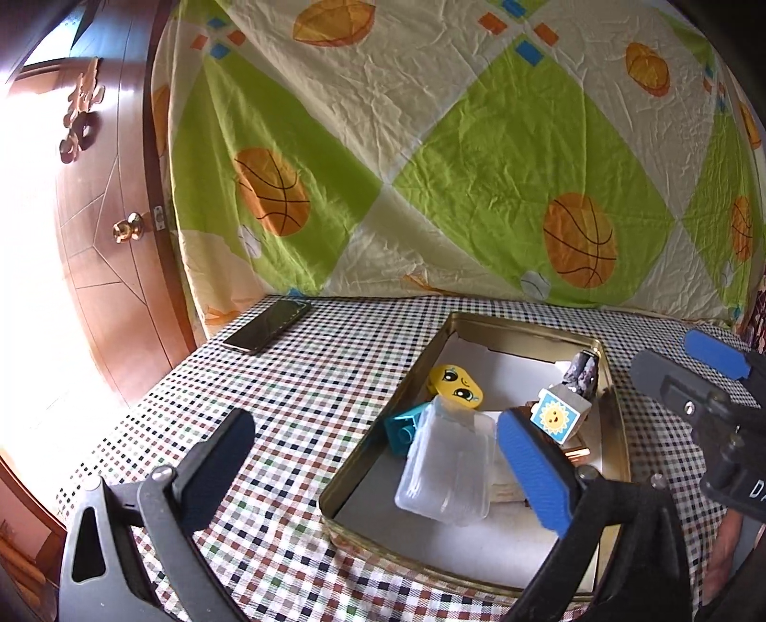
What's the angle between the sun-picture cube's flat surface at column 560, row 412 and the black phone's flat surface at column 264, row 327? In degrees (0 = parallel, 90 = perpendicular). 78°
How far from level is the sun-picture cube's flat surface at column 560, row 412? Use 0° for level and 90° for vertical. 79°
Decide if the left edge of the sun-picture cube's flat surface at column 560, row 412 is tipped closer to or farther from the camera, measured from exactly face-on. farther
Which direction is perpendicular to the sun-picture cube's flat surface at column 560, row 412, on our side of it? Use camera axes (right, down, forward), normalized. [-0.87, 0.06, -0.50]
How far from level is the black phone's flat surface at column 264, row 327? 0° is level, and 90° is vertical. 1°
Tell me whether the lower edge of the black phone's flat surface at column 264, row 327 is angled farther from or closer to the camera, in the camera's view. closer
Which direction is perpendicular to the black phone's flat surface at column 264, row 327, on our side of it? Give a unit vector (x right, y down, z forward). [-0.05, -0.89, -0.45]
